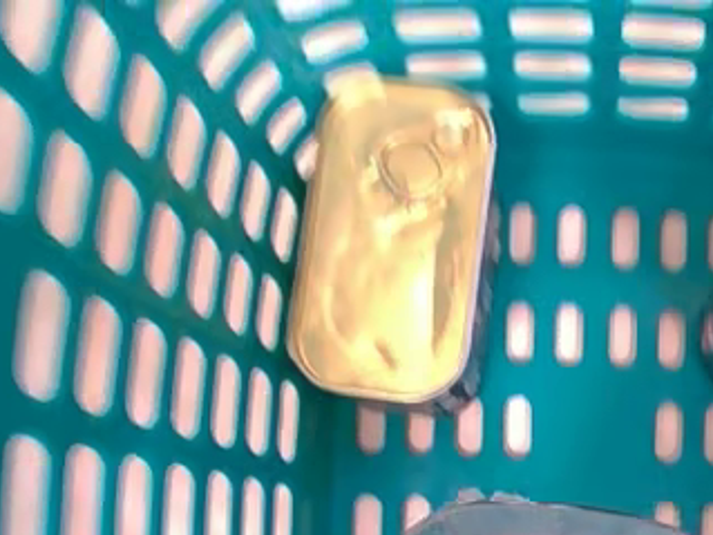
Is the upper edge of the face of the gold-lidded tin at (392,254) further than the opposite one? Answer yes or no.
yes
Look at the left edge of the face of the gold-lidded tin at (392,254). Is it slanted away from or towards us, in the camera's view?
away
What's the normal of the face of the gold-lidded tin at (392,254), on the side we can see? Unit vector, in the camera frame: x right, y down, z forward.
[-0.22, -0.36, -0.91]
